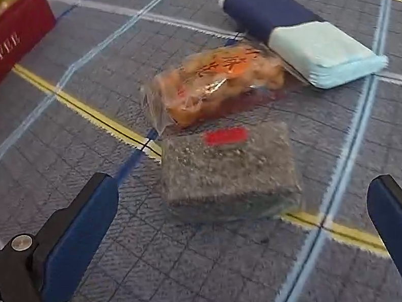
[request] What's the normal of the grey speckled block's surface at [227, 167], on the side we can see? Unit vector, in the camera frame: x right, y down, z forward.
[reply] [-0.19, -0.52, -0.83]
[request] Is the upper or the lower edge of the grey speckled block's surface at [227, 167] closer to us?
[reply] lower
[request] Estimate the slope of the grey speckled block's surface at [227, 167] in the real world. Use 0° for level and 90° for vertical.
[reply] 1°
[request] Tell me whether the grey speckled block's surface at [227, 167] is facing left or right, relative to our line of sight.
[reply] left
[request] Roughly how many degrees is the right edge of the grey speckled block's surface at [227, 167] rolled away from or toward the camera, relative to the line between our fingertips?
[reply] toward by 6°
